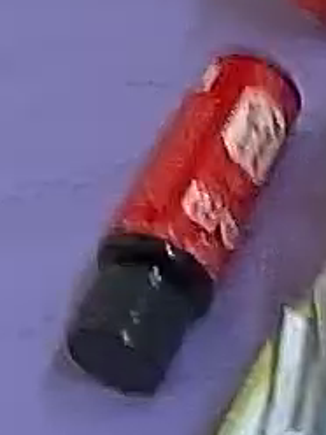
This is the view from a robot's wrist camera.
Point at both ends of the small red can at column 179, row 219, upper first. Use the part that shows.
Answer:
column 264, row 57 and column 102, row 383
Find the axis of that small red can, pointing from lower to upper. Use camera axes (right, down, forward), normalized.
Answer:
[0.41, -0.78, 0.48]
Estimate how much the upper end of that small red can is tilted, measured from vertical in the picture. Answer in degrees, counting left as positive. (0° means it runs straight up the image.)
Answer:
-27
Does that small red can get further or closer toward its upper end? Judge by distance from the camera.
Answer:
further
